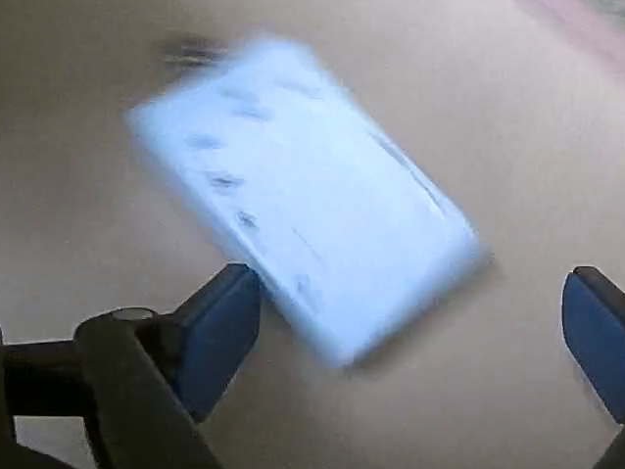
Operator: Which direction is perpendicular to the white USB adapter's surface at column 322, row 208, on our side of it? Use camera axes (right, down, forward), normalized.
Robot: (0.11, -0.36, -0.93)
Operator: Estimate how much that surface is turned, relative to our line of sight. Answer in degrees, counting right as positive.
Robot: 8
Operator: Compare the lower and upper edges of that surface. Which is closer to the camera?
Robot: the lower edge
